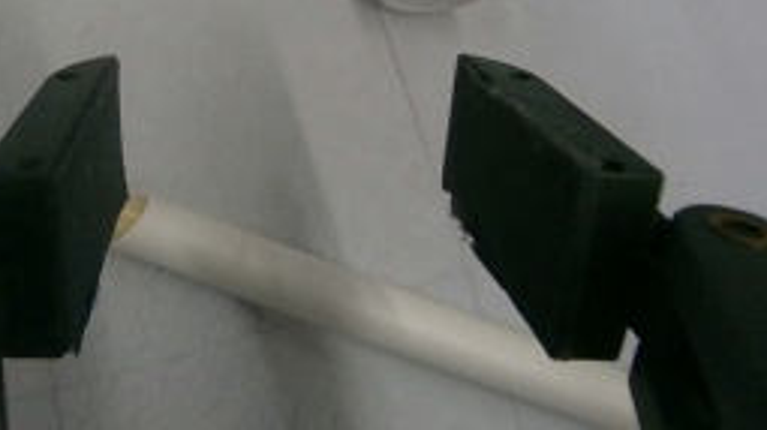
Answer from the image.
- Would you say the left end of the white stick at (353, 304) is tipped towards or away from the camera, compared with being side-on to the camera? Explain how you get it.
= Ends: left (122, 218); right (638, 410)
Axis, right to left (right, down, forward): x=-0.90, y=-0.32, z=-0.29
Result: towards
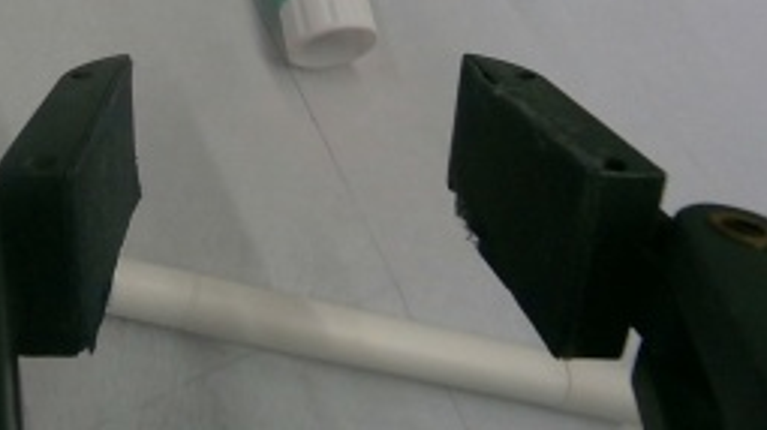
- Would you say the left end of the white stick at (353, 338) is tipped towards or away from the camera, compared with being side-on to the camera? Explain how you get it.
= Ends: left (113, 285); right (638, 400)
Axis, right to left (right, down, forward): x=-0.92, y=-0.20, z=-0.34
Result: towards
